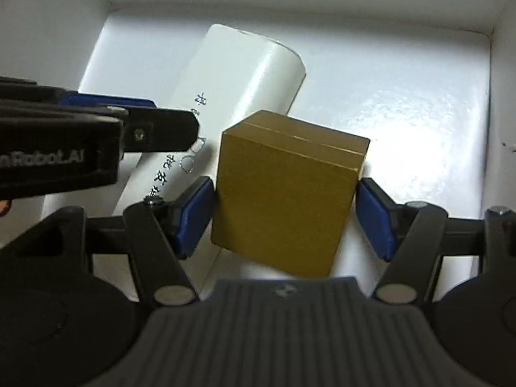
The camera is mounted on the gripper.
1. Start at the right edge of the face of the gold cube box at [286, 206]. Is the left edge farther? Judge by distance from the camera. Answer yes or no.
yes
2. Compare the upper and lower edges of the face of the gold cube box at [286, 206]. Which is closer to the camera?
upper
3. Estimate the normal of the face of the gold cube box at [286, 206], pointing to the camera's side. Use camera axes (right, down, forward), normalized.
[-0.33, 0.42, -0.84]
